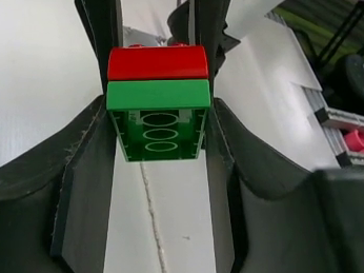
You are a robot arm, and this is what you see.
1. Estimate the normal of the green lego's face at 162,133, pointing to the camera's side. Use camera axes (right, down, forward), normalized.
[0.05, 0.91, -0.41]
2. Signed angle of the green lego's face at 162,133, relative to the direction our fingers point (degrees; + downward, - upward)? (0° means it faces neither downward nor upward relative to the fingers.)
5
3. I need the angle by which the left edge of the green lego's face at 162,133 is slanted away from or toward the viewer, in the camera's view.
Toward the viewer by 4 deg
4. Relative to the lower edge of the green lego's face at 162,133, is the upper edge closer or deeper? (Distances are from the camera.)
Closer
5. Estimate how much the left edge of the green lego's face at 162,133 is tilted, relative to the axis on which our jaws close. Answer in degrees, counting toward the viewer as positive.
2
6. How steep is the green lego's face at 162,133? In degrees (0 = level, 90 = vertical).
83 deg
